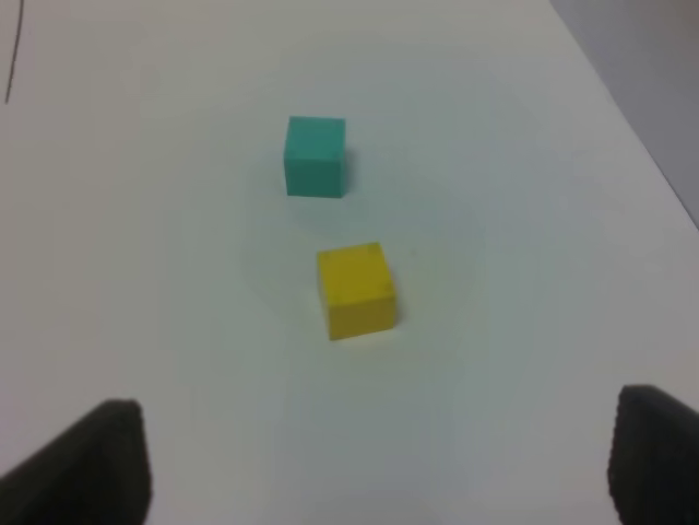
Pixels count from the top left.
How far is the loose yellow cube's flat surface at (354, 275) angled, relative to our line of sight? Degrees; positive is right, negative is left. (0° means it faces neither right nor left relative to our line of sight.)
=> 3
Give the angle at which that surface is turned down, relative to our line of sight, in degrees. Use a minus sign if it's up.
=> -36
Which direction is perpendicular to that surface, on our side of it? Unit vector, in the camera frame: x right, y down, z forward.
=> [0.04, -0.61, -0.79]
